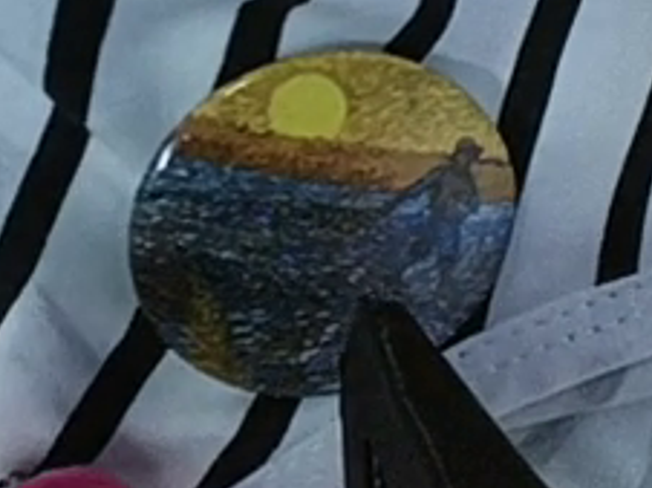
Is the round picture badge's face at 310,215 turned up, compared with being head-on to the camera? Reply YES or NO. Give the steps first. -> Normal (right, down, forward): (0.15, 0.41, -0.90)
Result: NO
